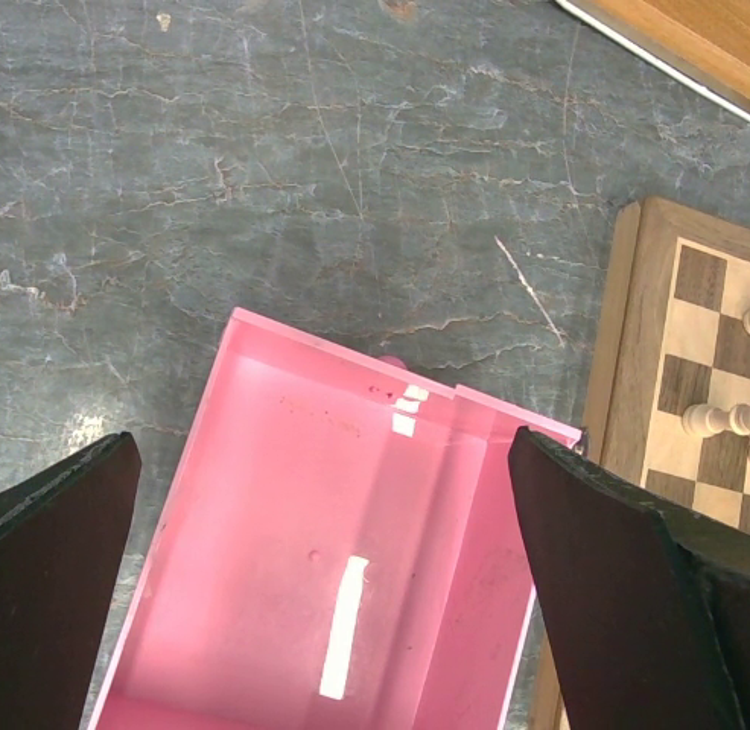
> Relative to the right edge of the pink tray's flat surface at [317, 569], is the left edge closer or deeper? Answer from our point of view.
closer
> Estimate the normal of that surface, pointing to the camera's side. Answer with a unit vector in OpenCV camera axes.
[0.31, -0.10, -0.95]
